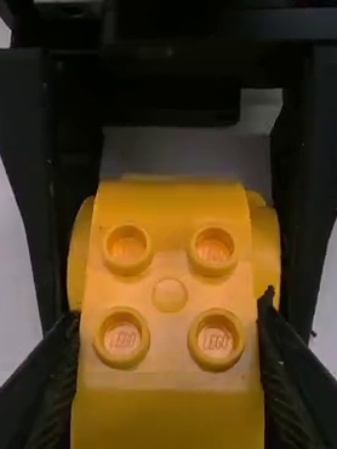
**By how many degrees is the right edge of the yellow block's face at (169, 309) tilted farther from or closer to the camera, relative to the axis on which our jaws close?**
0°

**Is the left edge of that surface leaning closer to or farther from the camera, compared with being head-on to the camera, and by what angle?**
0°

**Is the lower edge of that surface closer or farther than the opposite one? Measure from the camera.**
closer

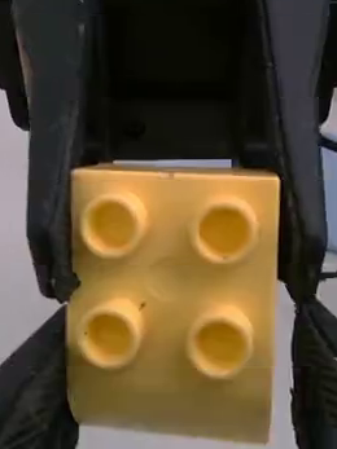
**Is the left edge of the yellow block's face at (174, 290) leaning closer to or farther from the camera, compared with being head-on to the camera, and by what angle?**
farther from the camera by 8°

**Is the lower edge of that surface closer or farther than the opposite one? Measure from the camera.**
farther

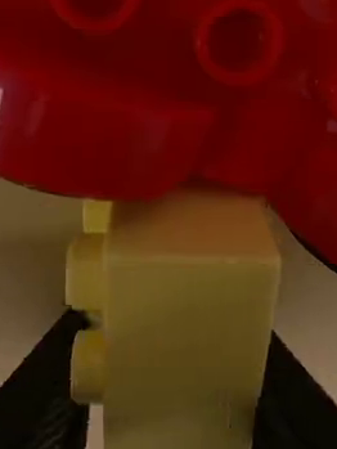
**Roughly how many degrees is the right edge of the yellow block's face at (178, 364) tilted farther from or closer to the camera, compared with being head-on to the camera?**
farther from the camera by 4°

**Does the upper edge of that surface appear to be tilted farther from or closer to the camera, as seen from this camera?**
closer to the camera

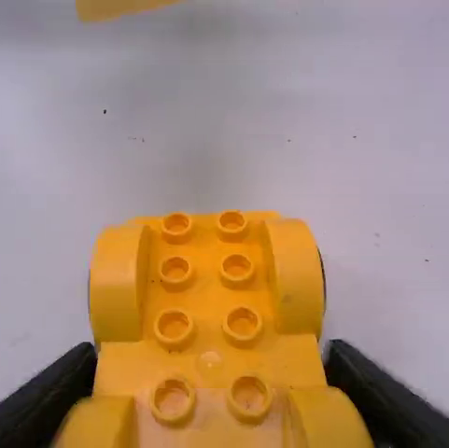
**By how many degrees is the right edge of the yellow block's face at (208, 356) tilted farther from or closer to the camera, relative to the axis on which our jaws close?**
closer to the camera by 2°

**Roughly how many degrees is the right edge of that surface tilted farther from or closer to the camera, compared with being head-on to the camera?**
closer to the camera by 3°

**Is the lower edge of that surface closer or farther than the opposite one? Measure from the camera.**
closer

